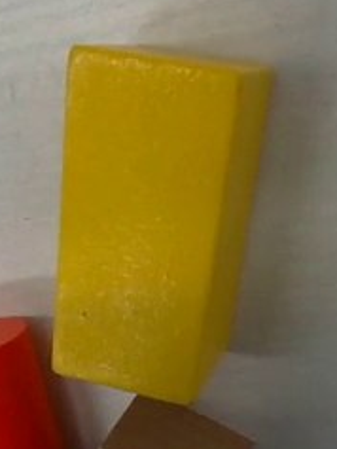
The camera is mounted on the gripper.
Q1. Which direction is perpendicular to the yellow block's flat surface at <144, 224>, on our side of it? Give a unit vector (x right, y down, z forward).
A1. x=-0.28, y=0.23, z=-0.93

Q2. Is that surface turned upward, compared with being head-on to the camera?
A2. No

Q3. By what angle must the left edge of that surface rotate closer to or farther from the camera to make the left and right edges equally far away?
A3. Turn it closer to the camera by 19°

